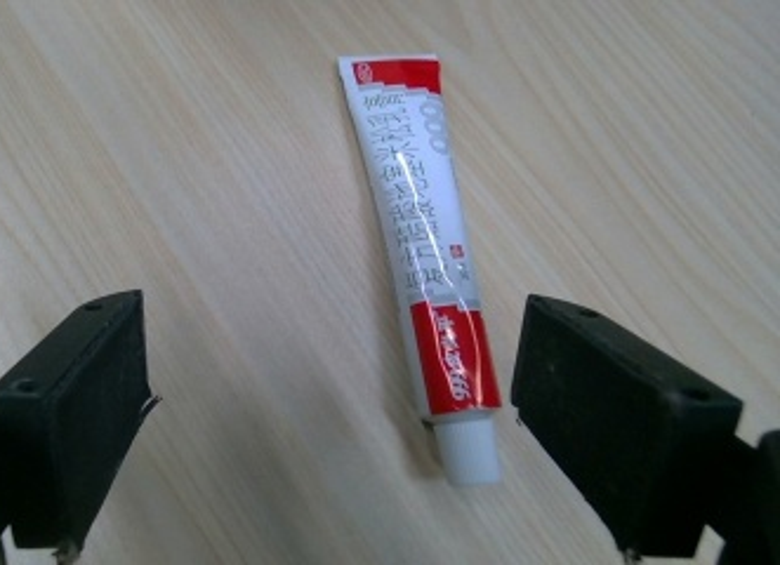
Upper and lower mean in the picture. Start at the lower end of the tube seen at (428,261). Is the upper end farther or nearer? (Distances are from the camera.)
Farther.
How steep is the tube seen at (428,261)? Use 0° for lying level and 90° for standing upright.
4 degrees.
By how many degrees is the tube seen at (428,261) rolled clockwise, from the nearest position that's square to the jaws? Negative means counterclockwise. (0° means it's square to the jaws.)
-9
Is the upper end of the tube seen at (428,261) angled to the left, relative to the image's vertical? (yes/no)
Yes.
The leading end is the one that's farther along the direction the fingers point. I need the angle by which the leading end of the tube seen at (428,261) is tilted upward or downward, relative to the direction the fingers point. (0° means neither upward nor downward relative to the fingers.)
Up by 54 degrees.
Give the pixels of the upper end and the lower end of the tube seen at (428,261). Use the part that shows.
(379,44) and (477,483)
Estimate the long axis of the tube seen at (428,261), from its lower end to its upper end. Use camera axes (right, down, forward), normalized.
[-0.18, -0.94, 0.27]
